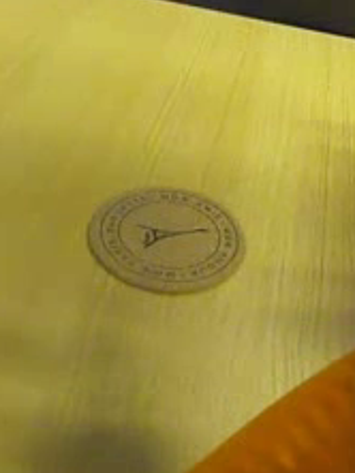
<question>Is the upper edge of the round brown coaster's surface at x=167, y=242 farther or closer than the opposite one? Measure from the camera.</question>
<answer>Farther</answer>
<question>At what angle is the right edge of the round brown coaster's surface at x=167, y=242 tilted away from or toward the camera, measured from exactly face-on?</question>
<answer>Away from the camera by 7°</answer>
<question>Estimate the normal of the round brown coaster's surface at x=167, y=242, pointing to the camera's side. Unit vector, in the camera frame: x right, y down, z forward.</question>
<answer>x=0.10, y=-0.70, z=-0.71</answer>
